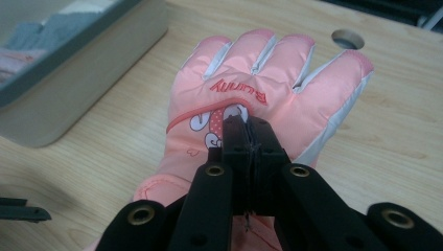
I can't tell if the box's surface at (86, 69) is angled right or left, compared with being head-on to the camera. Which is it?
Right
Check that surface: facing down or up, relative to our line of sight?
Down
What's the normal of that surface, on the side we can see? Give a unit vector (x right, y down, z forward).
x=0.88, y=0.46, z=-0.11
